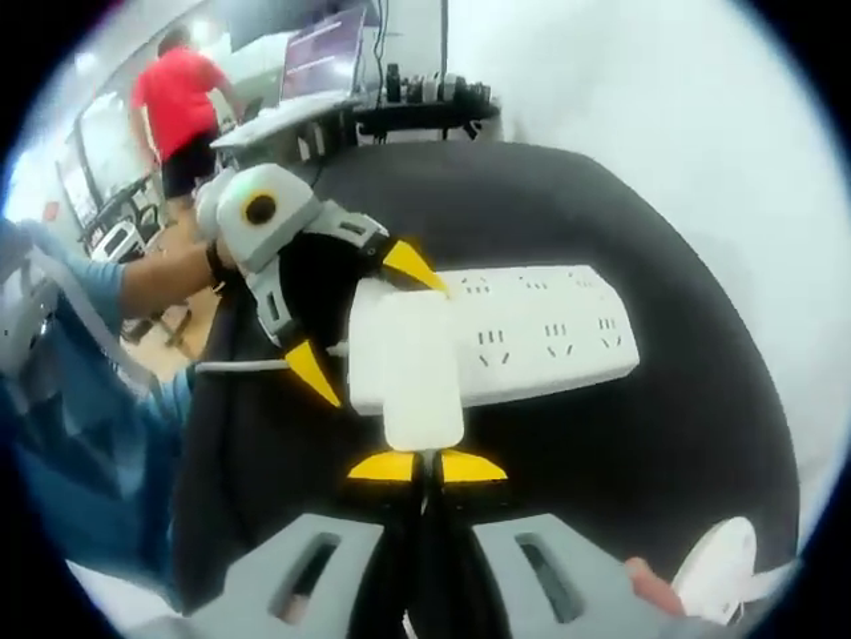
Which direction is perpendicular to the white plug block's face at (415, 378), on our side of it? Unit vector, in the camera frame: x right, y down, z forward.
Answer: (-0.06, -0.34, -0.94)
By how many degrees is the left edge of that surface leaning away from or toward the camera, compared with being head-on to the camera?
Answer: 5 degrees away from the camera
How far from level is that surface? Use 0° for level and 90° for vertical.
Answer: 19 degrees
